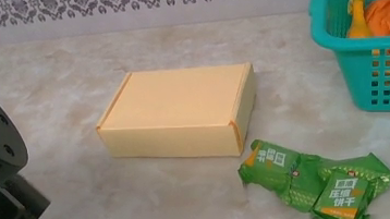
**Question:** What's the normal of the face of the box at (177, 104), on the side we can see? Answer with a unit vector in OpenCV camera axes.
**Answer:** x=-0.25, y=-0.75, z=-0.61

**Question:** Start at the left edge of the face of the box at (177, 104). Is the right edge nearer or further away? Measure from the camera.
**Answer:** Nearer.

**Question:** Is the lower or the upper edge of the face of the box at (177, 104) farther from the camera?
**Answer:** The upper edge.

